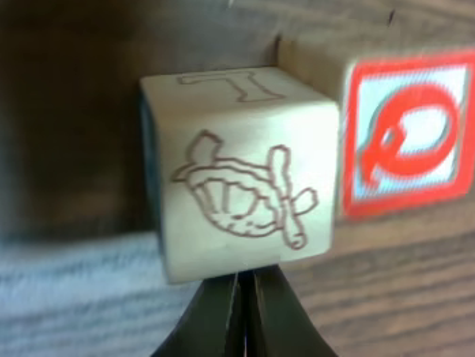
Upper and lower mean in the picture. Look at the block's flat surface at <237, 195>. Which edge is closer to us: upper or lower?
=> the upper edge
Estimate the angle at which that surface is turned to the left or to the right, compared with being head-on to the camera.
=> 15° to the right
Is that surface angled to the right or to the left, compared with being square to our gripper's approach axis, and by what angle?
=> 15° to the right
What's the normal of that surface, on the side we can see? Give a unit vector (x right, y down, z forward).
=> x=0.23, y=0.37, z=-0.90
